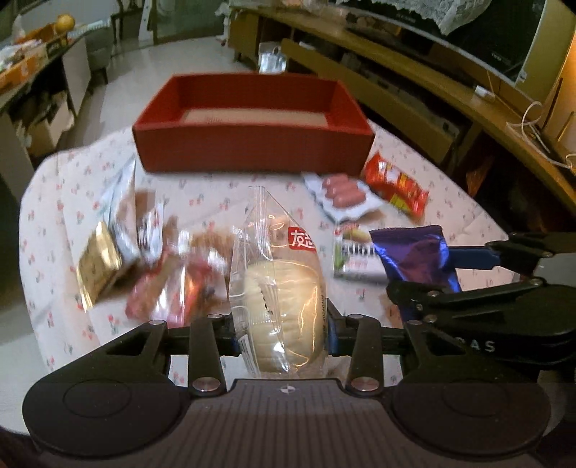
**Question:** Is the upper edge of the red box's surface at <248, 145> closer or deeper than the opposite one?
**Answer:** closer

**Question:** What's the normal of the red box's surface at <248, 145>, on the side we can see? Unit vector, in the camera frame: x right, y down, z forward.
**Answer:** [0.08, 0.80, -0.60]

